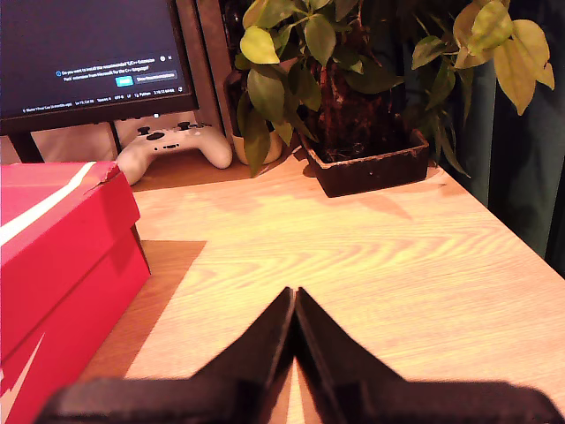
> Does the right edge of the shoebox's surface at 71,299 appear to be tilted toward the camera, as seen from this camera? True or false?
false
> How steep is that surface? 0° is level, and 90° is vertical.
84 degrees
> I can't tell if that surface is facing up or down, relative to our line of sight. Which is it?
down
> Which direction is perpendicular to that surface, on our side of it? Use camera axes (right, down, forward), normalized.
[0.98, 0.08, -0.20]
